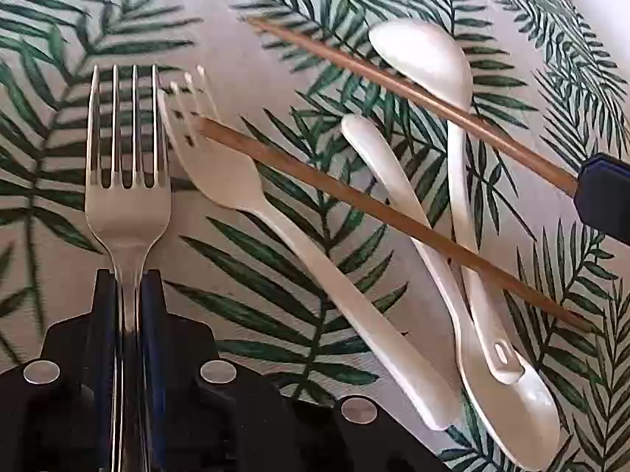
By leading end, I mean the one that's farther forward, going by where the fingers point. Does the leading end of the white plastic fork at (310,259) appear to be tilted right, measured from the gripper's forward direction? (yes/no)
no
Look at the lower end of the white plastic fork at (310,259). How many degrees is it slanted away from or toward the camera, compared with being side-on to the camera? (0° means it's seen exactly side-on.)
1 degree toward
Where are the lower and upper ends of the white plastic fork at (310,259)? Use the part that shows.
(457,420) and (151,103)
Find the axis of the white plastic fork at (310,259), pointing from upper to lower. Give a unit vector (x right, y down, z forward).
(0.71, 0.70, -0.04)
